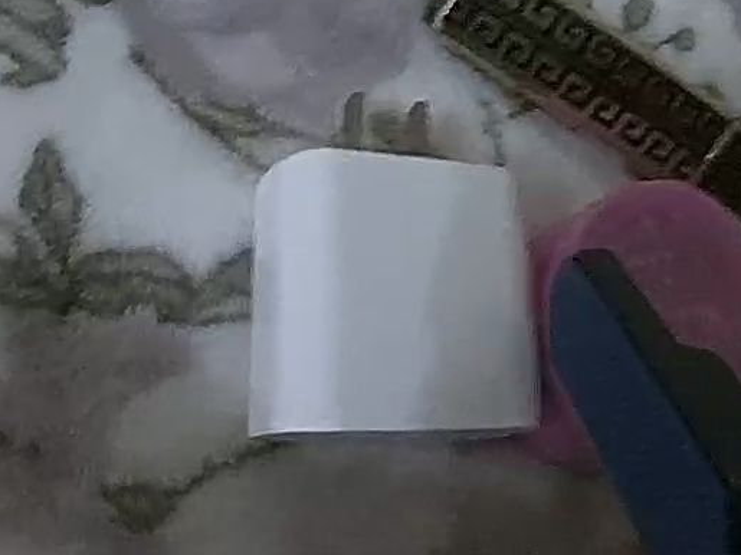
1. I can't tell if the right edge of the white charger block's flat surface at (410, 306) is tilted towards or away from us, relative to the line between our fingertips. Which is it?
Away.
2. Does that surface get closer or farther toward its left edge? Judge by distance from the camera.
Closer.
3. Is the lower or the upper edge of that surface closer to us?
Lower.
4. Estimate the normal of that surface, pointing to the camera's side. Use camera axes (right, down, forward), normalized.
[0.36, -0.23, -0.90]
